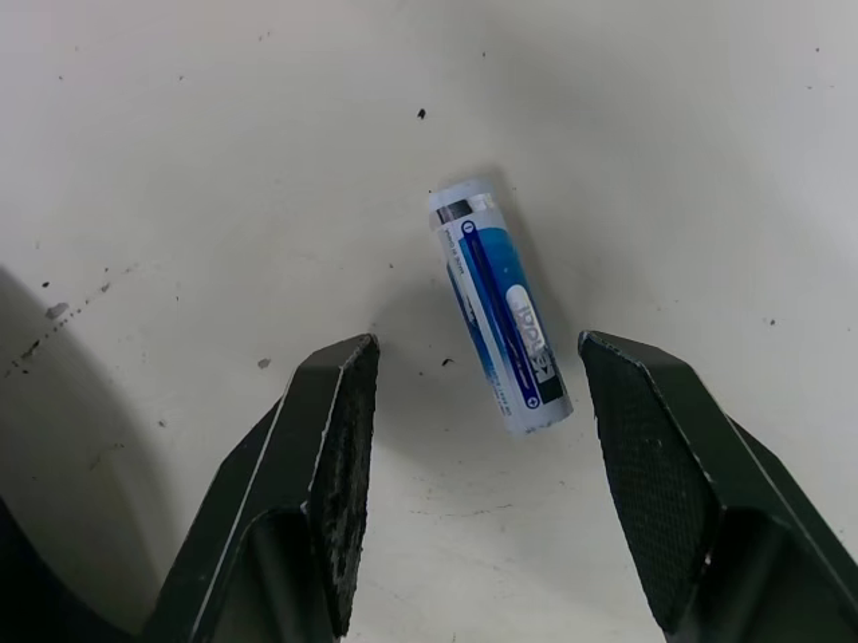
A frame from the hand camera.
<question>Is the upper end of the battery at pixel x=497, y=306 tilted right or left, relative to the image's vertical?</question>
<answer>left</answer>
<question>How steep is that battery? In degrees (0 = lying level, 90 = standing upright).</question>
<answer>5 degrees</answer>
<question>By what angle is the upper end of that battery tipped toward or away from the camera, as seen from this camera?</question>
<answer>away by 2 degrees</answer>
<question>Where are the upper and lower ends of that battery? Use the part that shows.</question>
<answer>x=453, y=185 and x=542, y=428</answer>
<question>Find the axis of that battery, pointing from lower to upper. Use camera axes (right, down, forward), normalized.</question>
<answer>x=-0.33, y=-0.94, z=0.05</answer>
